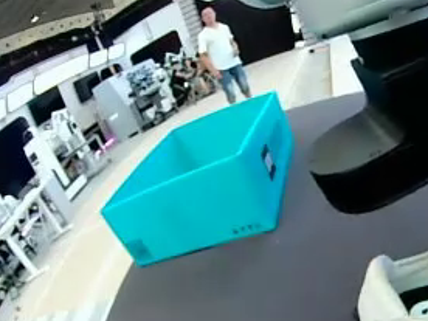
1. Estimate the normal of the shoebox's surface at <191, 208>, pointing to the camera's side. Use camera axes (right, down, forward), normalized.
(-0.25, 0.46, -0.85)
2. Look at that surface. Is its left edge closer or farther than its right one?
Farther
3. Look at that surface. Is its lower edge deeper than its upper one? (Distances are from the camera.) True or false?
True
